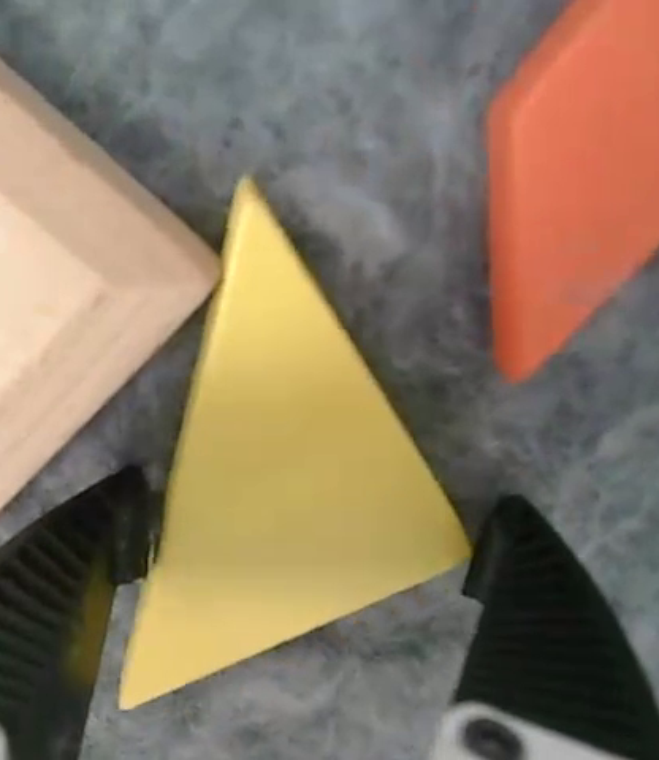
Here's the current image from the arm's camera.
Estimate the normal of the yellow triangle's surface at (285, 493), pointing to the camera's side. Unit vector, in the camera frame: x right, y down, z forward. x=0.14, y=0.49, z=-0.86
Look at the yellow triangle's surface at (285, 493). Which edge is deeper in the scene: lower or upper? Lower.
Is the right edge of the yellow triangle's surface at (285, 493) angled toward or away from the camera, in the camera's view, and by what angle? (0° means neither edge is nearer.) 6 degrees away.
